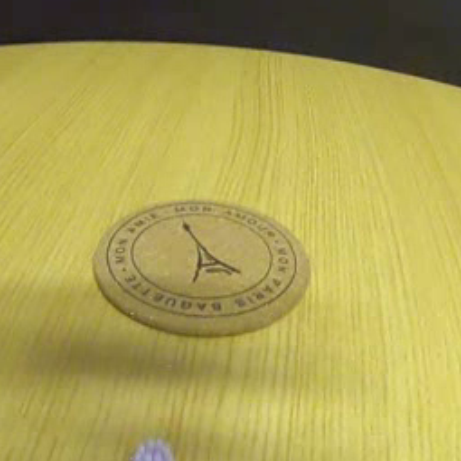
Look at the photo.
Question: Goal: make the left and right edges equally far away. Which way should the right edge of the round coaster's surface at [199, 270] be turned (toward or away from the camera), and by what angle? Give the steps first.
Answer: Normal (right, down, forward): x=0.08, y=-0.79, z=-0.61
Result: turn it toward the camera by 4 degrees

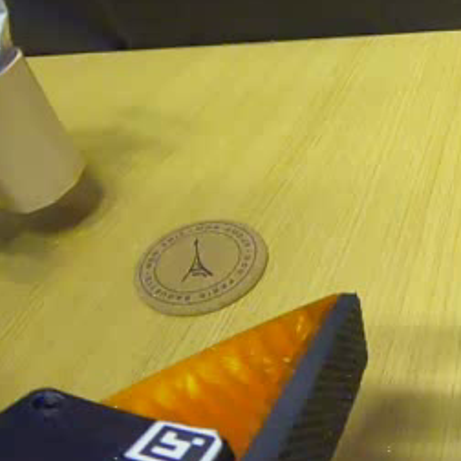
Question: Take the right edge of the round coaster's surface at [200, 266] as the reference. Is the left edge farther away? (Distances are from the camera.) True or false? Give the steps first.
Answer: Normal (right, down, forward): x=-0.33, y=-0.71, z=-0.63
Result: true

